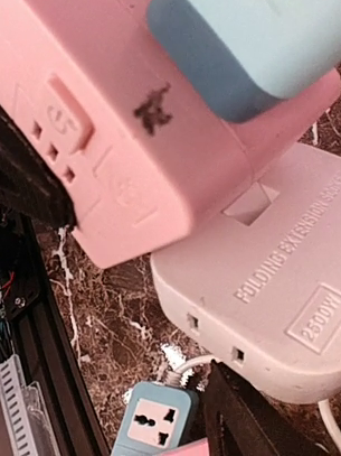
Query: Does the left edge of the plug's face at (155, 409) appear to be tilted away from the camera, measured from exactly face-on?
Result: yes
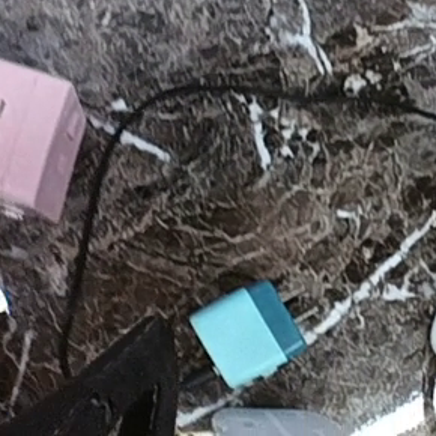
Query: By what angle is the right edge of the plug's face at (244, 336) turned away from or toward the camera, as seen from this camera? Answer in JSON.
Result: {"direction": "away", "degrees": 5}
